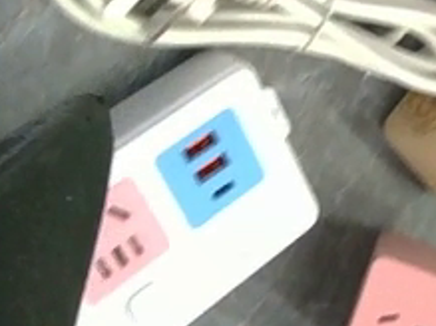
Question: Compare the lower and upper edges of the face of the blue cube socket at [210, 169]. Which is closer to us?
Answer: The upper edge.

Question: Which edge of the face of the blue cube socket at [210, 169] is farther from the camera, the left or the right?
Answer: The right edge.

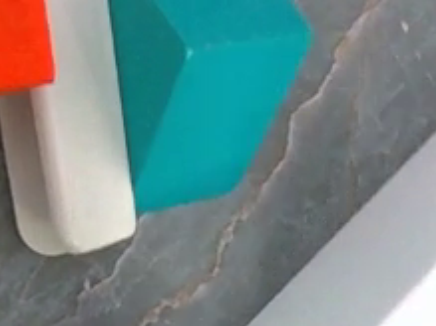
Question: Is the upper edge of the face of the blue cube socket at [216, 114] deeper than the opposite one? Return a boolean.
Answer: False

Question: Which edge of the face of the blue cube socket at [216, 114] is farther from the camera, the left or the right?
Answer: The right edge.

